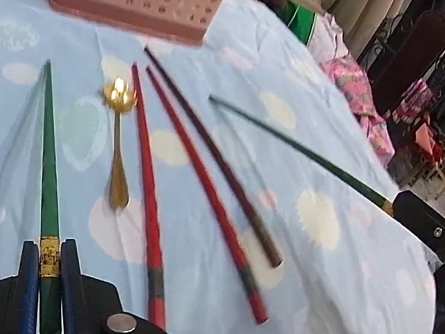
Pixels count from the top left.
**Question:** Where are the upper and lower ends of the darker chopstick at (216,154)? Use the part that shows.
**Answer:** (144,47) and (278,266)

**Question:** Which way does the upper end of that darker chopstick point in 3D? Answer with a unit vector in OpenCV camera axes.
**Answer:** [-0.49, -0.79, 0.37]

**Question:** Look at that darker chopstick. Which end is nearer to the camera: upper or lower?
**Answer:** the lower end

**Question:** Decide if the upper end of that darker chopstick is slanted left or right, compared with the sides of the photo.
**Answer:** left

